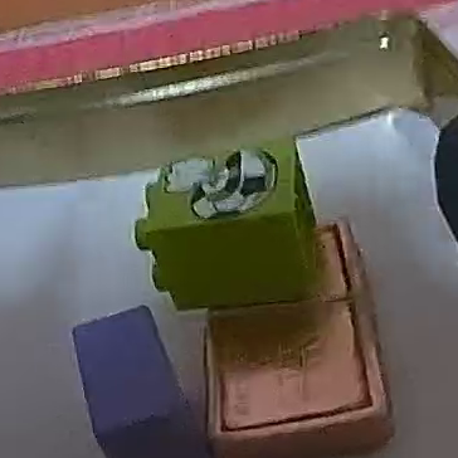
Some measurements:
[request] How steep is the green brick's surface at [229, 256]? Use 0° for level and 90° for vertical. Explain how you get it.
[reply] Normal (right, down, forward): x=-0.06, y=0.60, z=-0.79
Up: x=-0.17, y=-0.72, z=-0.68
Result: 83 degrees.
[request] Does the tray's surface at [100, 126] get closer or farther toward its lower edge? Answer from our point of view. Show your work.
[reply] Normal (right, down, forward): x=0.09, y=0.53, z=-0.84
Result: Farther.
